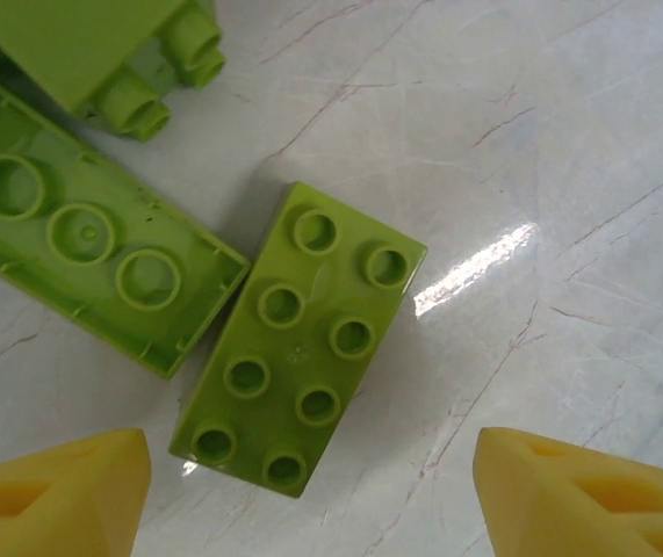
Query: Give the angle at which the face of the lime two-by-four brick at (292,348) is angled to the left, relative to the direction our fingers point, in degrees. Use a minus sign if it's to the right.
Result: -8
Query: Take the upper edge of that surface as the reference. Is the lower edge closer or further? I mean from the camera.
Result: Further
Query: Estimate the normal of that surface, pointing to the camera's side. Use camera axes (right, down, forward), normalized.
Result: [0.18, 0.12, -0.98]
